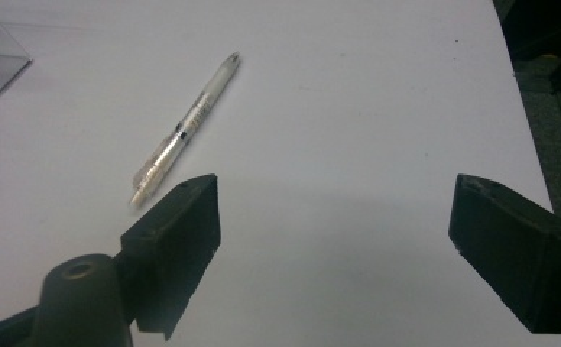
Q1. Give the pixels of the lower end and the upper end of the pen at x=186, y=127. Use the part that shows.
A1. x=130, y=204 and x=239, y=54

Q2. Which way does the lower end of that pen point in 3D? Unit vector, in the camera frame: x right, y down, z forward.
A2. [-0.39, 0.81, -0.44]

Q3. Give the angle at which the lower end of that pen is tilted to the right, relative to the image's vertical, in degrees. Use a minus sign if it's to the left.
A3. -36

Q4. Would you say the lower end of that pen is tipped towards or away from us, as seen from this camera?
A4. Towards

